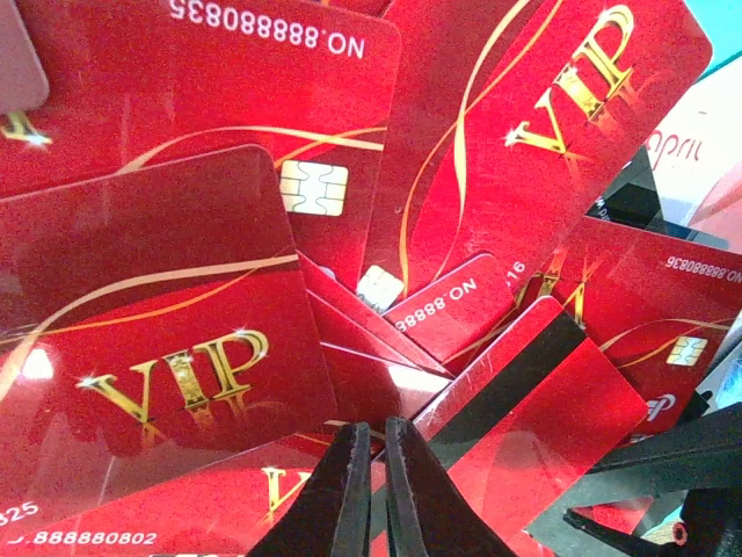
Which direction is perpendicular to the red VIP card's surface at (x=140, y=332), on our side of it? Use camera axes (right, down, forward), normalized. x=0.32, y=0.36, z=-0.88
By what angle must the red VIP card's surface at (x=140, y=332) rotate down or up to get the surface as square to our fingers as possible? Turn it 2° down
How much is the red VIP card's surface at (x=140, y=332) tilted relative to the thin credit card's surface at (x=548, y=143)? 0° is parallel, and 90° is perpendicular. 2°
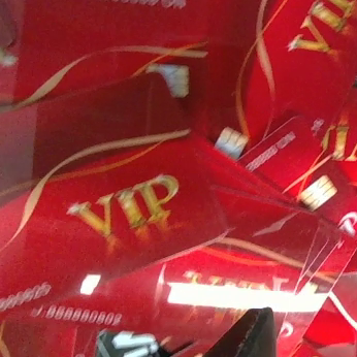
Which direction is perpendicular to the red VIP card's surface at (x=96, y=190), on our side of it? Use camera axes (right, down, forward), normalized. x=-0.01, y=0.22, z=-0.98
